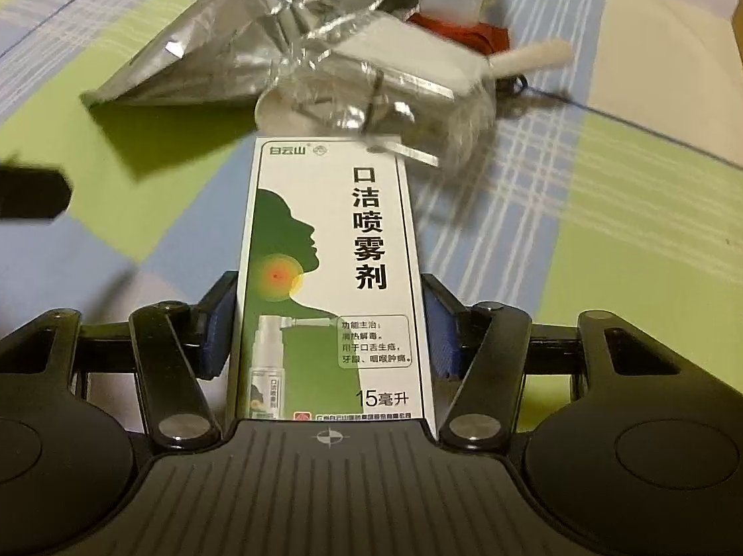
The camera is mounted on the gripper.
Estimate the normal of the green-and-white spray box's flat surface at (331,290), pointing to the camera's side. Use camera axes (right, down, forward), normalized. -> x=0.06, y=-0.52, z=-0.85
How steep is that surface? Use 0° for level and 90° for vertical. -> 5 degrees
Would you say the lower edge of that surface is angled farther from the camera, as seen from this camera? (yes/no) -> no
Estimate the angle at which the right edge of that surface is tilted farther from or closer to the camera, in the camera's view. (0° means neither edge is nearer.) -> 0 degrees
